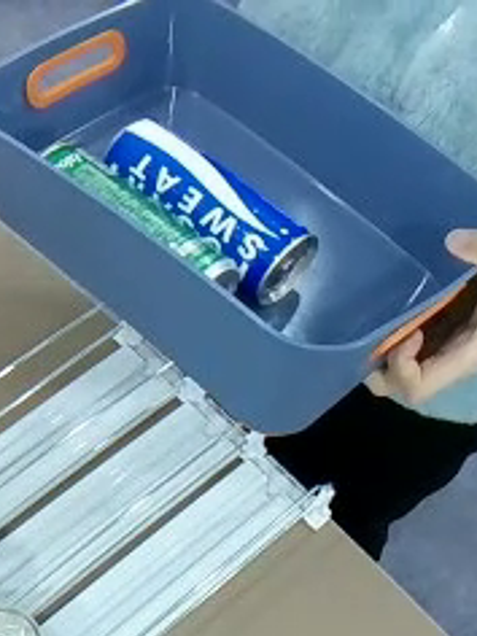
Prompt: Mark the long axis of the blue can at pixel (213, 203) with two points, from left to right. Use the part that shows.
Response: (121, 132) and (303, 277)

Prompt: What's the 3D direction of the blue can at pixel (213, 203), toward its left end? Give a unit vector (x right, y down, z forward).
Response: [-0.71, -0.64, 0.29]

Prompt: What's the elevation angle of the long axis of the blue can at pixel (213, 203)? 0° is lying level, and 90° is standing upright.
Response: 2 deg.

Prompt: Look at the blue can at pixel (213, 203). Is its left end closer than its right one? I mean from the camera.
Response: No.

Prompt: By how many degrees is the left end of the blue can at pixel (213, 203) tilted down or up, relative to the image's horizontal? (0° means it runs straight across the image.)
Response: Up by 39 deg.

